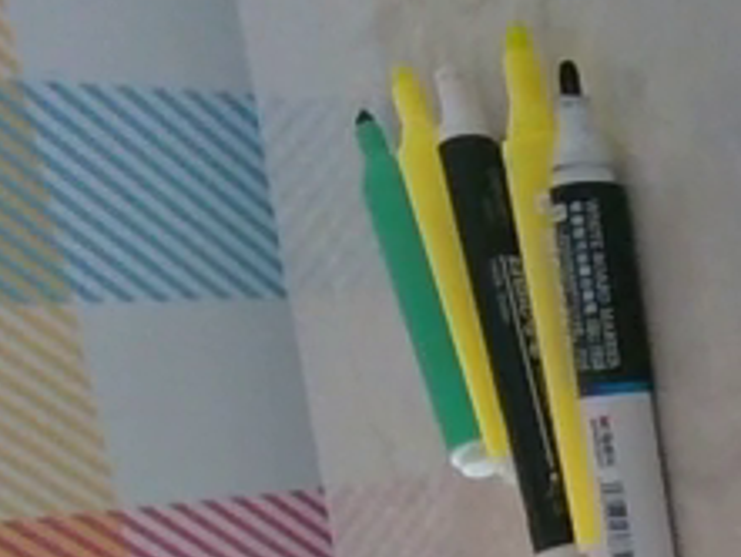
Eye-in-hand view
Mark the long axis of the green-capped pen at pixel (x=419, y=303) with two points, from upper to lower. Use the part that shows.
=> (x=359, y=112) and (x=475, y=478)
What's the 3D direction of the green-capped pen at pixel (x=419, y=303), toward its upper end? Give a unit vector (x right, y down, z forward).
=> x=-0.20, y=-0.81, z=0.56
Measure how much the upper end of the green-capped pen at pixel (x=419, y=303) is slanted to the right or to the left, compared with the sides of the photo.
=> 18° to the left
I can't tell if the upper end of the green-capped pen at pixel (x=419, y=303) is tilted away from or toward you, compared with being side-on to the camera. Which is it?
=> away from me
